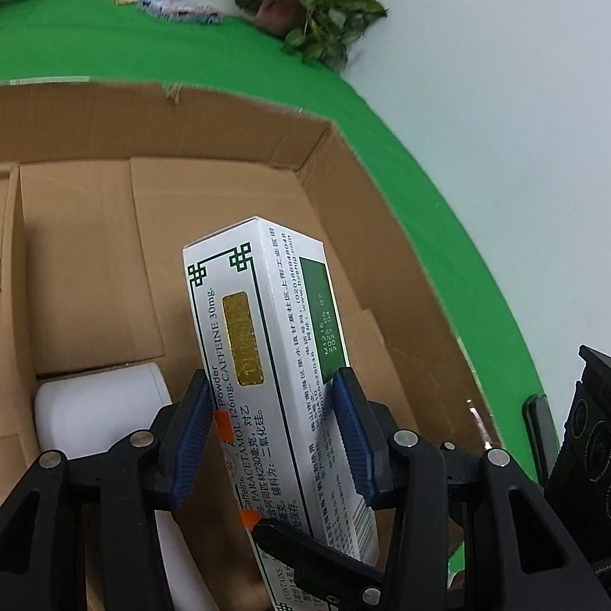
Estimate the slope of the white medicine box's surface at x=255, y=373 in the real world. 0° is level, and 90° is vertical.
59°
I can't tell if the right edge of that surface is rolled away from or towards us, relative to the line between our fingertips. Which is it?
Towards us
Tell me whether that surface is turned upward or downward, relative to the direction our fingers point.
Upward
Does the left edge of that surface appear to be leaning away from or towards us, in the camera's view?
Away from us
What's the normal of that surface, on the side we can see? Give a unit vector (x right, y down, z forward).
x=-0.33, y=-0.02, z=-0.94
